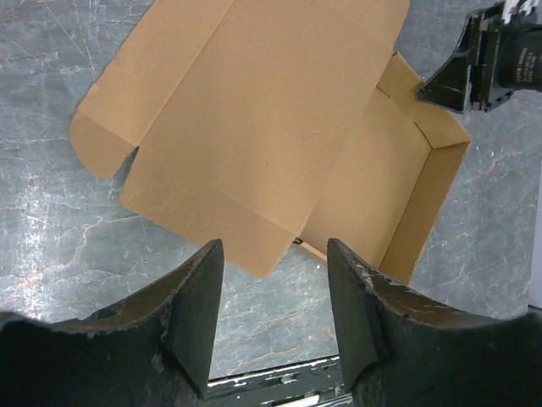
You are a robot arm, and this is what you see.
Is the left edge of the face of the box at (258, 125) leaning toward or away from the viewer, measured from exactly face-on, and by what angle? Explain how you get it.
Normal (right, down, forward): [0.22, 0.01, -0.98]
Result: 11 degrees toward
